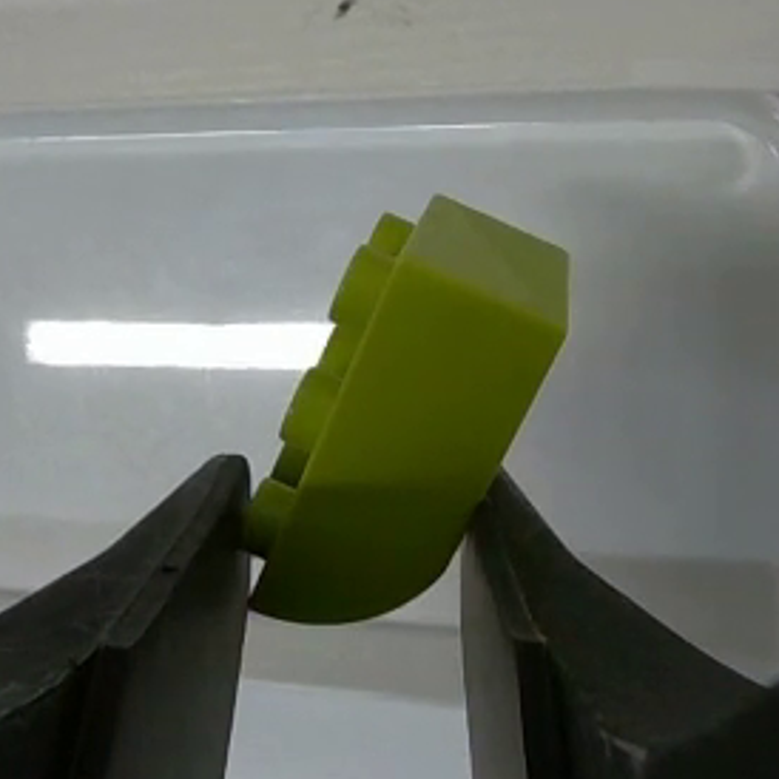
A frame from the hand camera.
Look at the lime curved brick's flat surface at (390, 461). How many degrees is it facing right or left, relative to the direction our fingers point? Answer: Right by 1°.
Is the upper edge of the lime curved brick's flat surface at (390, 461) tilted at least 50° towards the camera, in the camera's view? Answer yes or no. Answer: No.
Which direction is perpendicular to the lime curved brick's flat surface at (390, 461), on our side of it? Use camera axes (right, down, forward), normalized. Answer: [0.00, 0.43, -0.90]
